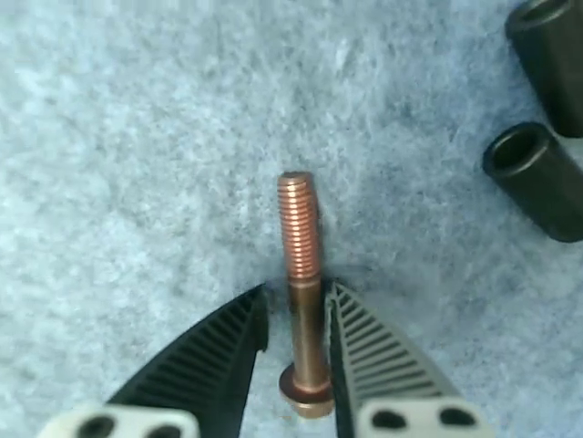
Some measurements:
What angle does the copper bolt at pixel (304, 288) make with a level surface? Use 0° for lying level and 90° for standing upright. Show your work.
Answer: Ends: upper (297, 172); lower (311, 417)
Axis, lower to upper (right, down, forward): [-0.06, -0.94, -0.34]
Up: [0.12, 0.44, -0.89]
Result: 6°
